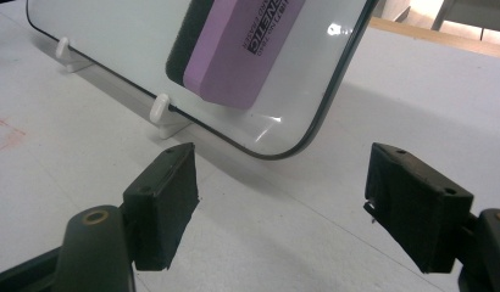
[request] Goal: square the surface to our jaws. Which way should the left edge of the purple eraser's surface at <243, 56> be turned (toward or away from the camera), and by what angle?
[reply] turn it 47° away from the camera
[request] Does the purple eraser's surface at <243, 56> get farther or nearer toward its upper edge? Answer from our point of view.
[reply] nearer
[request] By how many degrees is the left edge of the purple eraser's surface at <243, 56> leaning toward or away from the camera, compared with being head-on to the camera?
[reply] 47° toward the camera
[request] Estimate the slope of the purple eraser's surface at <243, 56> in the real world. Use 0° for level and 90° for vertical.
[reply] 89°
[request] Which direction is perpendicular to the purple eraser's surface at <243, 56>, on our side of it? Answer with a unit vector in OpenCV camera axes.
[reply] [0.71, 0.50, -0.50]
